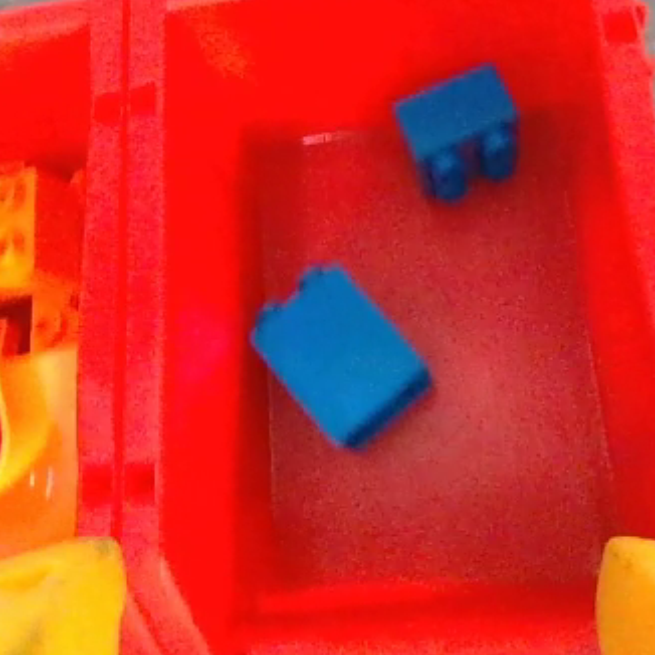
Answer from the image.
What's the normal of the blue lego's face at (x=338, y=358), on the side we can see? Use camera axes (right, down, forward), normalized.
x=-0.20, y=-0.25, z=-0.95

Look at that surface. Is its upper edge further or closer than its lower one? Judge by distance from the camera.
further

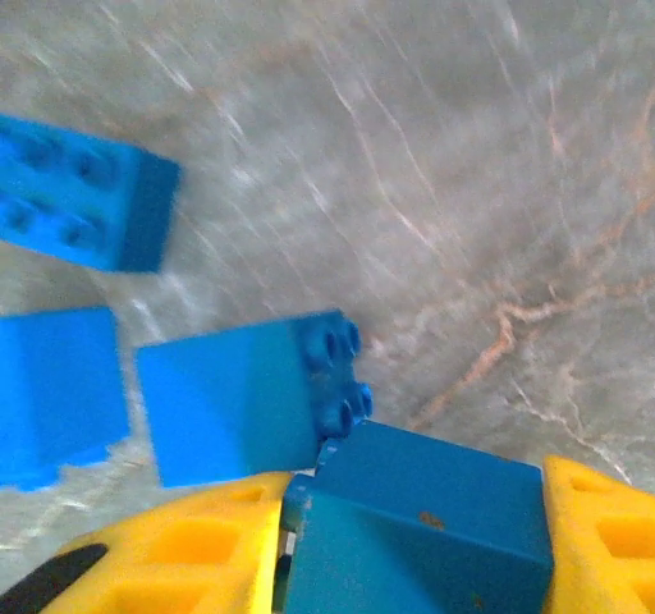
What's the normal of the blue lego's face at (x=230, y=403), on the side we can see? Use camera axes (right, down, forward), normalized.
x=-0.35, y=0.00, z=-0.94

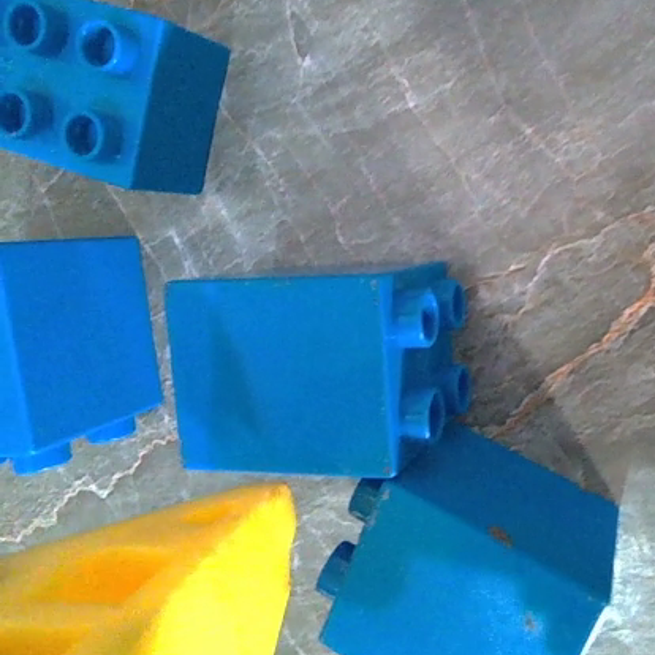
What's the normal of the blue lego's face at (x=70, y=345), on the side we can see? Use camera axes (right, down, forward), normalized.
x=0.86, y=-0.07, z=-0.50

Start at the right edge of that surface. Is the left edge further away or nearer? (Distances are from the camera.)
nearer

